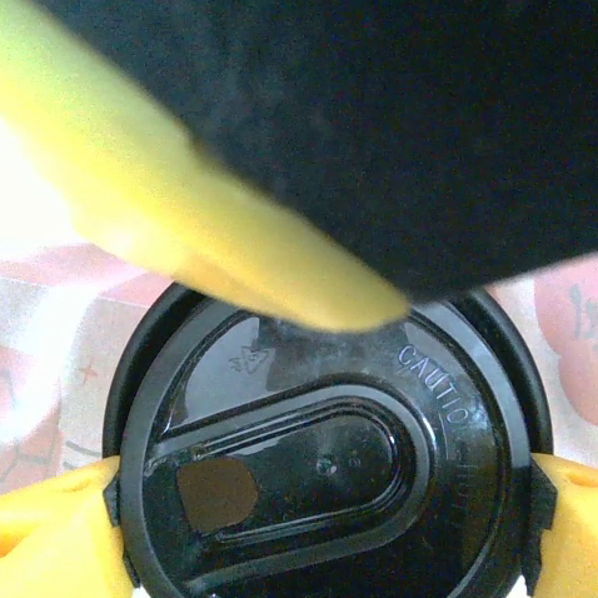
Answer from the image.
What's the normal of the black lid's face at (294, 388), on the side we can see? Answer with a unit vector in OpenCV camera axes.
(-0.05, -0.05, -1.00)
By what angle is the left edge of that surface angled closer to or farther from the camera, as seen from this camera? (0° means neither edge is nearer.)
Farther from the camera by 3 degrees
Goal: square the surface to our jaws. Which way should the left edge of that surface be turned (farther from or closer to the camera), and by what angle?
Turn it farther from the camera by 1 degree
